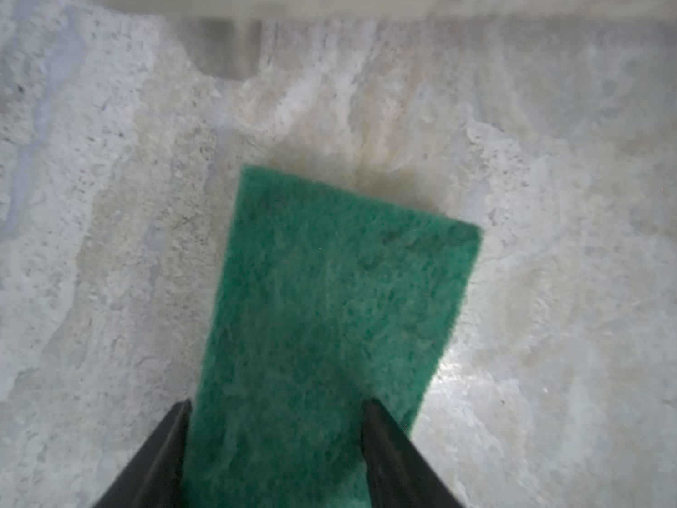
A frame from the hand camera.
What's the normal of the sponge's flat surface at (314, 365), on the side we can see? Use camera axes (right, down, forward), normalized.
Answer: x=0.31, y=0.12, z=-0.94
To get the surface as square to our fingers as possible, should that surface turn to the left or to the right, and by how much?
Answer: Turn it 6 deg to the left.
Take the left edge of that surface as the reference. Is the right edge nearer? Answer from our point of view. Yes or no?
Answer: No.
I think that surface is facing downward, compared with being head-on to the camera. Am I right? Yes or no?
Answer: Yes.
